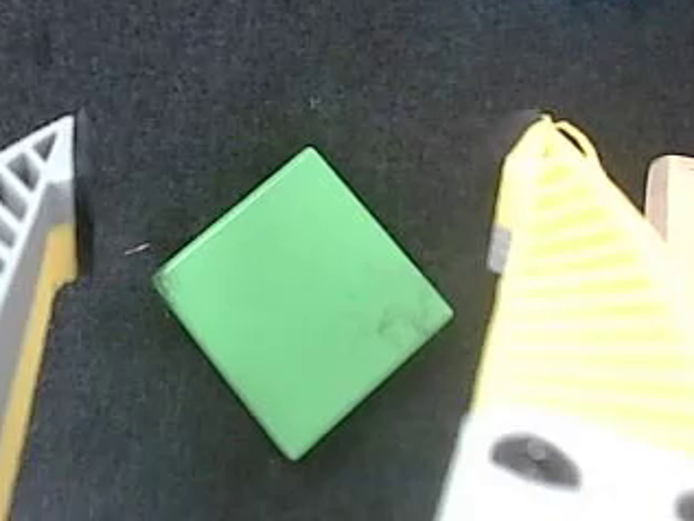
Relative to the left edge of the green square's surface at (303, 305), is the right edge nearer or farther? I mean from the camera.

farther

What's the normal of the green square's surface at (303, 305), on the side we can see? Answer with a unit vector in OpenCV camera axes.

(0.20, -0.08, -0.98)

